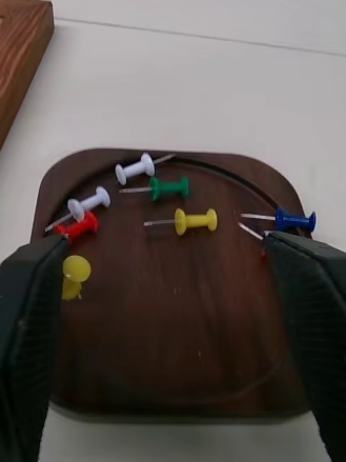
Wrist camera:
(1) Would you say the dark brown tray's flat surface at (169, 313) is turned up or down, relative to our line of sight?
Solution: up
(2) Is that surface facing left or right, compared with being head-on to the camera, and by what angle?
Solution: right by 12°
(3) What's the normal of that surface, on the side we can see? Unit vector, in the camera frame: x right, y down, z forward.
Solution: x=0.19, y=-0.54, z=-0.82
